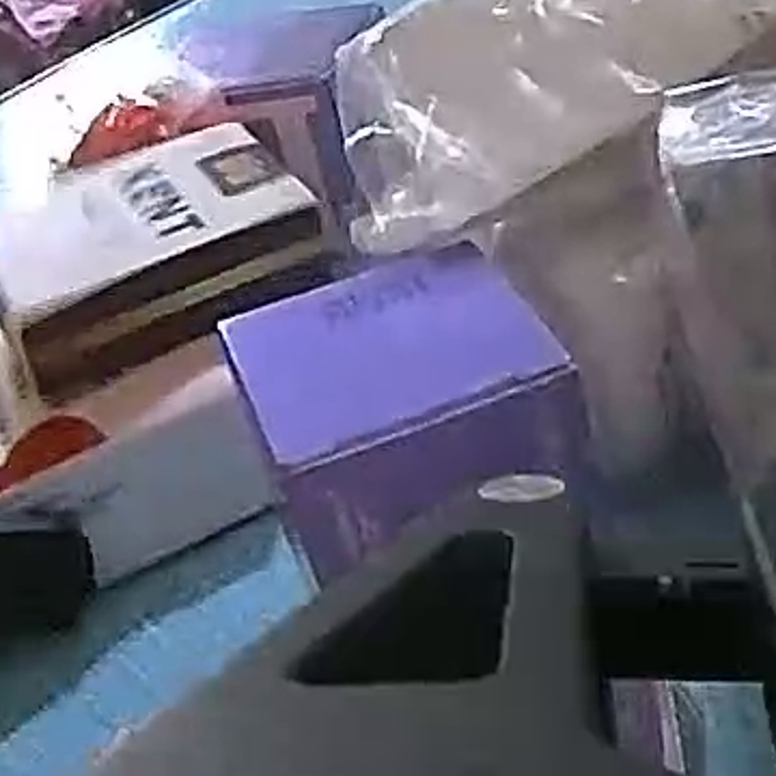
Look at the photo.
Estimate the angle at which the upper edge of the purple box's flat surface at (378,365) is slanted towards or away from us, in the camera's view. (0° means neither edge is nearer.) 56 degrees away
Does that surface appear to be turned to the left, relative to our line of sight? Yep
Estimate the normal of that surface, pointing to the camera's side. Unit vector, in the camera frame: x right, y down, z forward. [-0.25, -0.79, -0.56]
